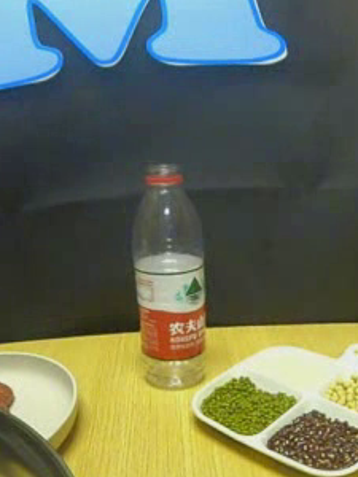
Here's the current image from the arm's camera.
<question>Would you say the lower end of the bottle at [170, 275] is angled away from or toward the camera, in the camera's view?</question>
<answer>away</answer>
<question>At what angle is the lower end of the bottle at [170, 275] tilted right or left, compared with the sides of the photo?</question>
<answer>3 deg right</answer>
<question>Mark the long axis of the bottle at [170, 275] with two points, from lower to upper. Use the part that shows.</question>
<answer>[175, 388] and [164, 164]</answer>
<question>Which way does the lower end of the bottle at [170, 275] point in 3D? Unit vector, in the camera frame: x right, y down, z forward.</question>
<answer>[0.03, 1.00, 0.08]</answer>
